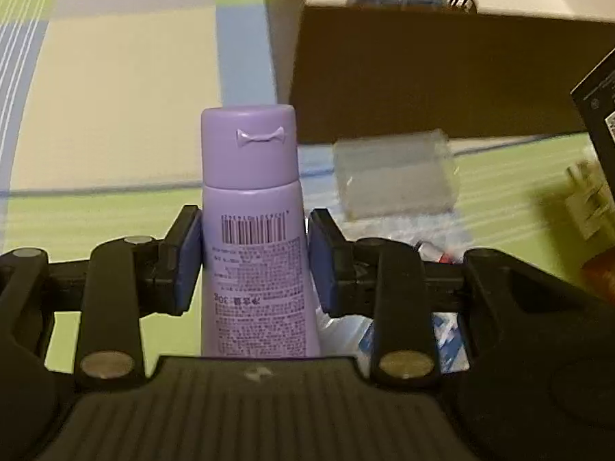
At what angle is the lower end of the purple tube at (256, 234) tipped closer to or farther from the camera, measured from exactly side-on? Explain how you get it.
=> Ends: lower (266, 361); upper (246, 106)
Axis, upper to lower (right, down, forward): (0.09, 0.99, -0.06)
Result: closer by 4 deg
